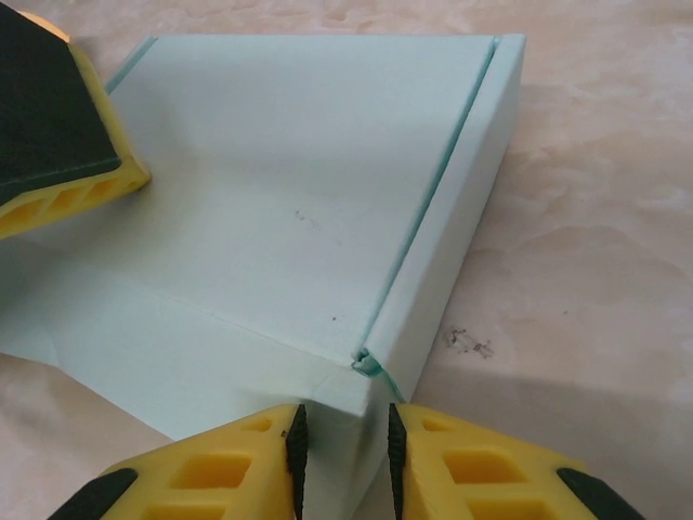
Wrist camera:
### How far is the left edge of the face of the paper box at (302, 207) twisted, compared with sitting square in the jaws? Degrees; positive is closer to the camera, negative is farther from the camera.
-15

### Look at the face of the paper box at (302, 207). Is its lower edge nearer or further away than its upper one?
Nearer.

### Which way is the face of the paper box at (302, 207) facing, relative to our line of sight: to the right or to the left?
To the left.

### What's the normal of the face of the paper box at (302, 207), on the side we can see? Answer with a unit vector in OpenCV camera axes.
[-0.26, -0.47, -0.84]

